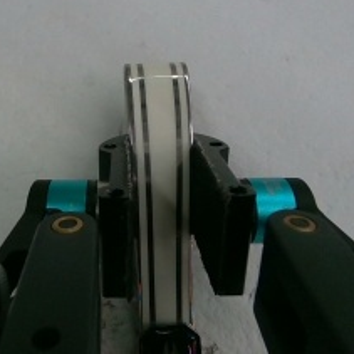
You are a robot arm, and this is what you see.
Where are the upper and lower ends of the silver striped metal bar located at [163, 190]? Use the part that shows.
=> [159, 63] and [167, 326]
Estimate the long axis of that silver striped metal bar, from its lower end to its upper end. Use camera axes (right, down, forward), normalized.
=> (-0.02, -0.99, -0.14)
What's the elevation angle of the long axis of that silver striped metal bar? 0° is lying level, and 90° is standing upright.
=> 19 degrees
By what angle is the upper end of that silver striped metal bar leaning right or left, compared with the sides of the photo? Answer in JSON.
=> {"direction": "left", "degrees": 2}
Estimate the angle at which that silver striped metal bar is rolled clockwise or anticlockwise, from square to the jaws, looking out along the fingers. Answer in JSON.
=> {"direction": "anticlockwise", "degrees": 3}
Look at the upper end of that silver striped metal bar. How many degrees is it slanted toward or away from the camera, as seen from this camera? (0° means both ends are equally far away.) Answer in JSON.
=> {"direction": "toward", "degrees": 11}
